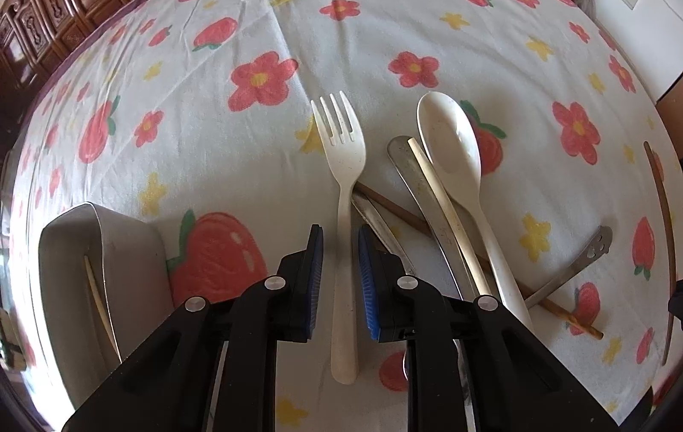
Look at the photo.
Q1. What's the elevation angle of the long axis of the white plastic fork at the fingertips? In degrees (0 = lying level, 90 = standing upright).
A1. 1°

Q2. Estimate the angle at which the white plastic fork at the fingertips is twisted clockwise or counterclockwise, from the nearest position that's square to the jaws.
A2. 0°

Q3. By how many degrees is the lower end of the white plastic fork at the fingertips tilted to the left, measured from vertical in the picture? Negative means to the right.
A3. 0

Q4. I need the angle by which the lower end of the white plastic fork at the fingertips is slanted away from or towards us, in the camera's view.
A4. 8° towards

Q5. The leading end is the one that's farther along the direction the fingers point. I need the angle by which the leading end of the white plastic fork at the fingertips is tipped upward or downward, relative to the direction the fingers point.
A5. 53° up

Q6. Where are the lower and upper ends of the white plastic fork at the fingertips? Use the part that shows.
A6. <344, 384> and <345, 91>

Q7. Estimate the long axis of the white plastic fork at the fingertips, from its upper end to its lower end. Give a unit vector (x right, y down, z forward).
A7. [0.00, 0.98, -0.19]

